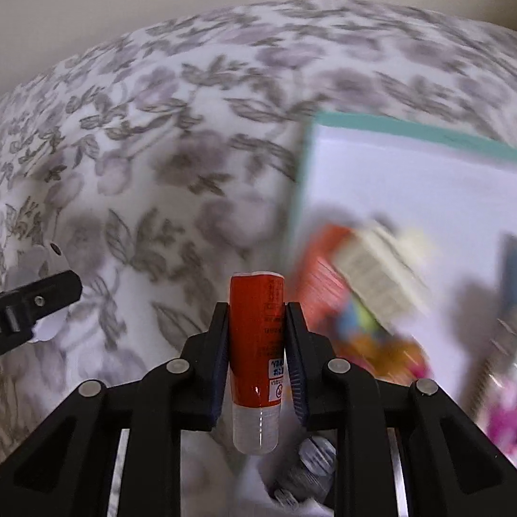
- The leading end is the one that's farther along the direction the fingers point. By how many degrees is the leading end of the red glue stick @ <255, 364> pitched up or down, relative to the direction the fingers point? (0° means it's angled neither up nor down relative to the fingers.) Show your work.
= Ends: upper <254, 272>; lower <256, 454>
Axis, lower to upper (right, down, forward): (-0.02, -1.00, 0.08)
Fingers: (-0.02, -0.33, 0.94)
Result: up by 66 deg
